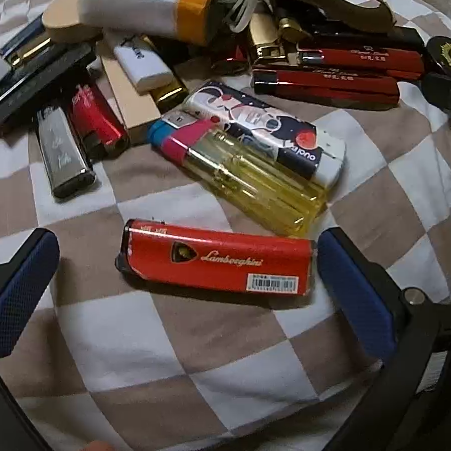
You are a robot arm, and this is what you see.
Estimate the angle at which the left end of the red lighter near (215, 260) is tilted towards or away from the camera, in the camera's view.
Away by 2 degrees.
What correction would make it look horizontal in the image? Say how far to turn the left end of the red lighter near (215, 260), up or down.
Turn it down by 8 degrees.
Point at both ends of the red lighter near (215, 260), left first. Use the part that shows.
(119, 243) and (311, 270)
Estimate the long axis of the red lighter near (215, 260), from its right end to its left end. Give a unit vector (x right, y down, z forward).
x=-0.99, y=-0.14, z=0.01
